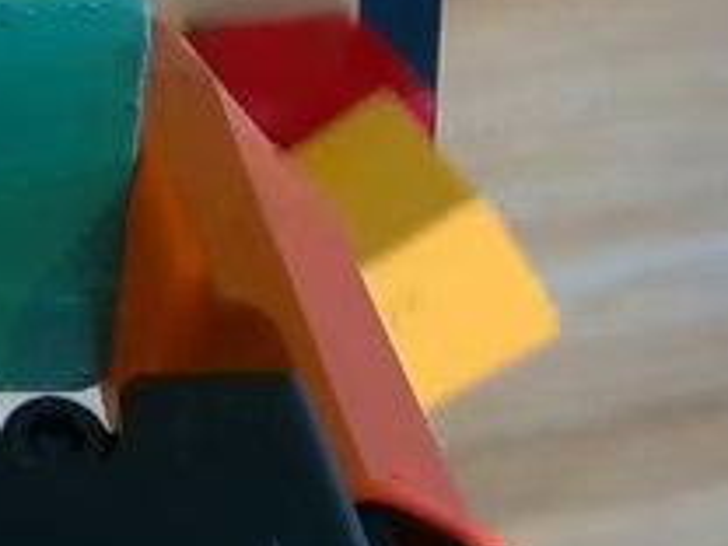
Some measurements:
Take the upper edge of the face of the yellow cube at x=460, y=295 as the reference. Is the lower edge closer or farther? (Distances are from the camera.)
Farther
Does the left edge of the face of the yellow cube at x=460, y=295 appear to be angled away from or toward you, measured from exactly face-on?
Toward
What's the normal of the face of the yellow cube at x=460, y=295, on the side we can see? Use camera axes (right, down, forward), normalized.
(0.41, 0.57, -0.71)
